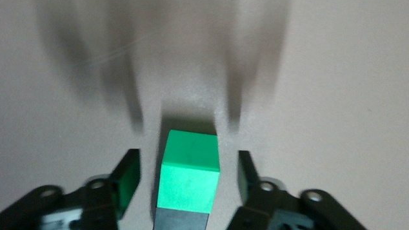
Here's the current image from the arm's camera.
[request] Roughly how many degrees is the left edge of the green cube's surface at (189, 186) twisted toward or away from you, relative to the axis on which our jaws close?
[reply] away from me by 2 degrees
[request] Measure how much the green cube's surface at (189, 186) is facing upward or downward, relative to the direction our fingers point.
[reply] downward by 14 degrees
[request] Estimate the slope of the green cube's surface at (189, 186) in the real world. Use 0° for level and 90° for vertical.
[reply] 5 degrees
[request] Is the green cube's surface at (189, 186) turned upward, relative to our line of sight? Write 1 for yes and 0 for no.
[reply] 0
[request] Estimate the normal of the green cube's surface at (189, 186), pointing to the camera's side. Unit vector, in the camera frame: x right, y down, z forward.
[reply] [-0.03, 0.47, -0.88]
